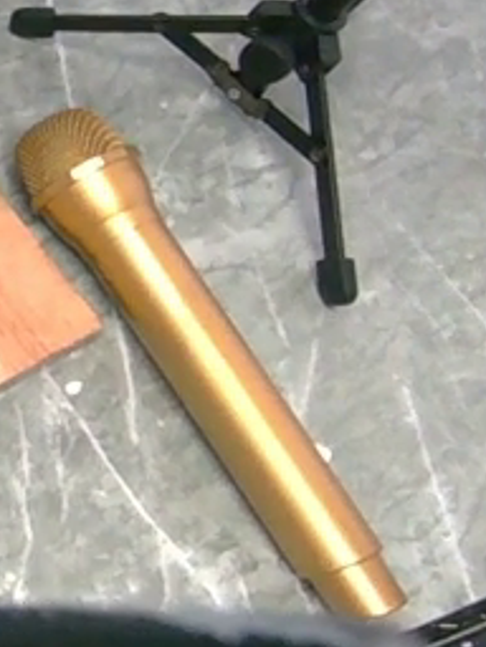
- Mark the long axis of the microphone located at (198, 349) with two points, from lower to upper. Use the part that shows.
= (377, 616) and (45, 119)
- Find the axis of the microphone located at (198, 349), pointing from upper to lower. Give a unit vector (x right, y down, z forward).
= x=0.50, y=0.86, z=-0.01
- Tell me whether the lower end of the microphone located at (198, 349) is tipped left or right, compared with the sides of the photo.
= right
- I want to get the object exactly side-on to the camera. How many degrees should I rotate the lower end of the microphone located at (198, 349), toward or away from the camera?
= 0 degrees
